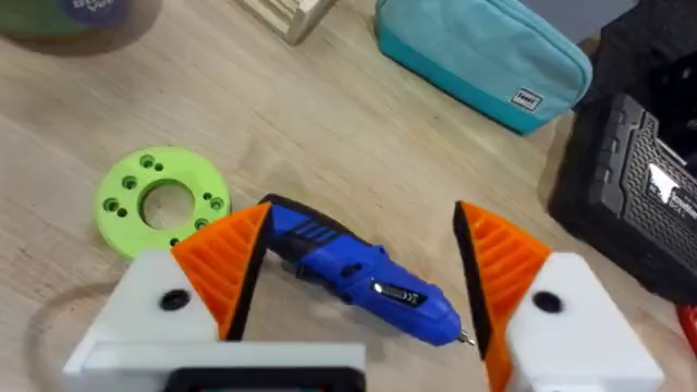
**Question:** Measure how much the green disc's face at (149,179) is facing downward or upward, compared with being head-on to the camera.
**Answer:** 13° up

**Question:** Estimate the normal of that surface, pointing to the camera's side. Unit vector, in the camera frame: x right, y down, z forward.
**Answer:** (0.36, -0.19, -0.91)

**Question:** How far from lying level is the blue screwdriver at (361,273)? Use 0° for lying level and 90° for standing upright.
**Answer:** 6°

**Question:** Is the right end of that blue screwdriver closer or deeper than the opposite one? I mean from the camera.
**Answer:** deeper

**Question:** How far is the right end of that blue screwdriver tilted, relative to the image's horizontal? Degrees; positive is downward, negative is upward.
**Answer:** 33

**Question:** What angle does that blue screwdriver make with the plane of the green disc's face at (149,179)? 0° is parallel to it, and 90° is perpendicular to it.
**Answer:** 6°

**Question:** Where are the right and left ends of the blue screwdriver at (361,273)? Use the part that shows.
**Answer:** (473,346) and (257,206)

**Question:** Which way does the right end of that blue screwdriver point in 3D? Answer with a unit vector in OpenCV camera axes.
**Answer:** (0.83, 0.55, 0.10)

